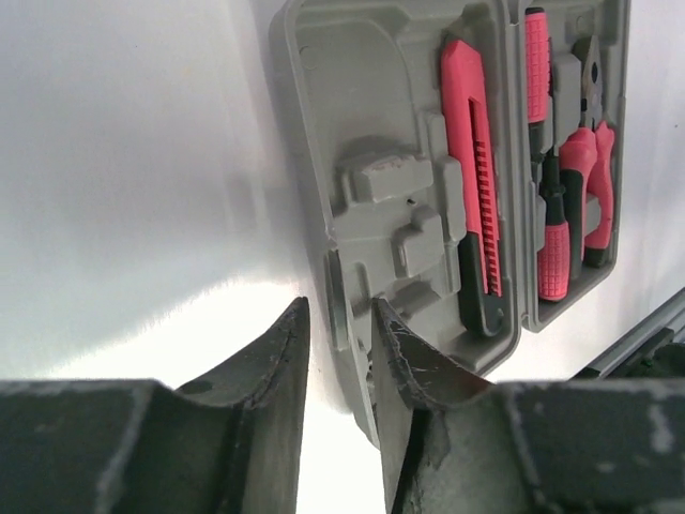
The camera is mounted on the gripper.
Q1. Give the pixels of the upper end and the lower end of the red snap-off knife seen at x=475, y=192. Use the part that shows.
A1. x=461, y=39 and x=488, y=335

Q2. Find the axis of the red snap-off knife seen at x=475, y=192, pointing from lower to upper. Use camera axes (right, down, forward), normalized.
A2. x=-0.20, y=-0.92, z=-0.34

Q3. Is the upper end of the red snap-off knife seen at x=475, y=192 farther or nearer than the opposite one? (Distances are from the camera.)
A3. Nearer

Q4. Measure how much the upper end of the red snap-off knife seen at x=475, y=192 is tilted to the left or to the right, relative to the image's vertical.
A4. 5 degrees left

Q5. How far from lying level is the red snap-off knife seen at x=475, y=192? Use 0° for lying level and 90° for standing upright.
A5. 1 degree

